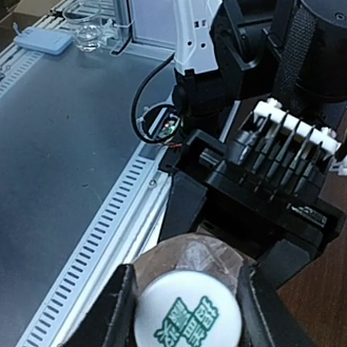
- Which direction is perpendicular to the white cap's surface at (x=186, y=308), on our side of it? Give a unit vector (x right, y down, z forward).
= x=-0.07, y=-0.23, z=-0.97
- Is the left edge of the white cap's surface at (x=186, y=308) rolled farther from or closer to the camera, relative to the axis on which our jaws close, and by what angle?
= 2° farther.
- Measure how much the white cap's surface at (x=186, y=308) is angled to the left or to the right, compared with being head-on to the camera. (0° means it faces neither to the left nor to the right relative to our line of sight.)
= 2° left.
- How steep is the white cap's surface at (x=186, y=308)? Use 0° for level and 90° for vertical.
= 20°.
